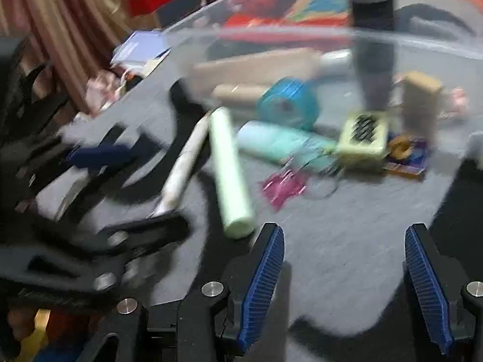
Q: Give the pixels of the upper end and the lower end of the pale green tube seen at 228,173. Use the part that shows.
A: 218,107 and 242,237
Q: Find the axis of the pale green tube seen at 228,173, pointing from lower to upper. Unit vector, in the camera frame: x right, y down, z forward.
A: x=-0.16, y=-0.68, z=0.72
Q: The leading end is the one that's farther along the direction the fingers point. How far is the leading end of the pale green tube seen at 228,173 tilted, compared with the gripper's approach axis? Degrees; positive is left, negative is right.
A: 26
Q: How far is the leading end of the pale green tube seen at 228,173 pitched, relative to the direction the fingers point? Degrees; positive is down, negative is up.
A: -28
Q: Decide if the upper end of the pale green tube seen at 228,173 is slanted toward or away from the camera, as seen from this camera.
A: away
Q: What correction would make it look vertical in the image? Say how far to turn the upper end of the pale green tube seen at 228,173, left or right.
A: turn it right by 10 degrees
